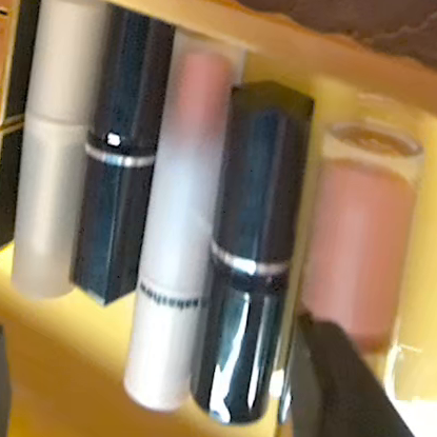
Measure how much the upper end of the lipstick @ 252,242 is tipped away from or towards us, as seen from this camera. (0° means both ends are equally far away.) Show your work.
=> Ends: upper 275,83; lower 226,423
Axis, lower to upper (right, down, forward): [0.16, -0.90, -0.41]
Result: Towards by 26 deg.
